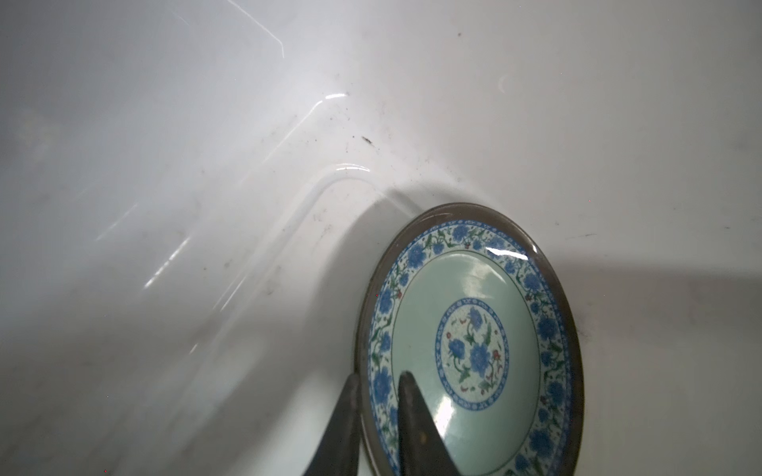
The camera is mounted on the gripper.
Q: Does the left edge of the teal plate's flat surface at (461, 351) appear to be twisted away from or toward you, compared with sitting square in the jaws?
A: toward
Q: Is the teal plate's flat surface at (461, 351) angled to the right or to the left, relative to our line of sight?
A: right
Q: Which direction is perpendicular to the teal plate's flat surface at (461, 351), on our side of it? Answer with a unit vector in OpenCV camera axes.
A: [0.45, -0.22, -0.86]
